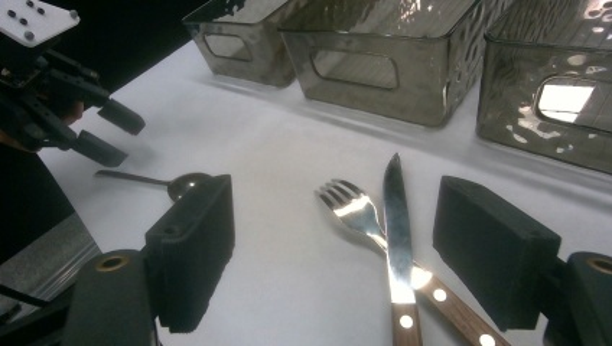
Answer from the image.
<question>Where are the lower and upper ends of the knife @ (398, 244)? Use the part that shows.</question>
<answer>(406, 345) and (391, 155)</answer>
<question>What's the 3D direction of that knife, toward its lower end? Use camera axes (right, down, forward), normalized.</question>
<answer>(-0.12, 0.76, -0.64)</answer>
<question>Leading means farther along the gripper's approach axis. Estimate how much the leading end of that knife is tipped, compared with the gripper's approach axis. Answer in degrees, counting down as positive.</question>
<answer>-32</answer>
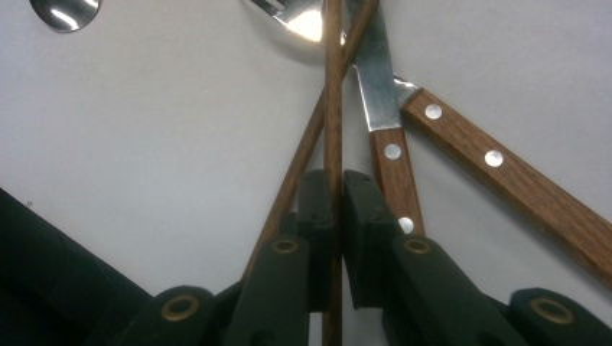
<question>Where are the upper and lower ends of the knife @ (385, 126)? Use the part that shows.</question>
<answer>(364, 9) and (405, 236)</answer>
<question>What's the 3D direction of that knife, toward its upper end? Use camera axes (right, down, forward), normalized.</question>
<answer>(-0.09, -0.95, 0.29)</answer>
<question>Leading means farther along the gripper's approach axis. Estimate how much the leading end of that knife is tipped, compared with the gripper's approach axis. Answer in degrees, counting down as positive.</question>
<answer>-55</answer>
